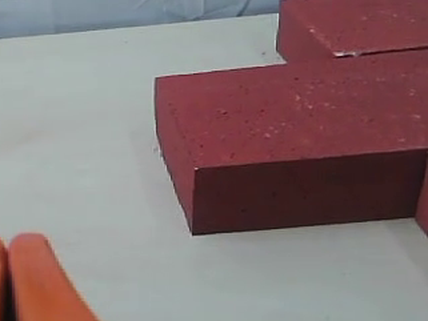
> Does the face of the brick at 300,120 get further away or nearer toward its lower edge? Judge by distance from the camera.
Nearer.
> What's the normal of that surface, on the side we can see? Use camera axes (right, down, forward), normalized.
x=0.05, y=-0.82, z=-0.57
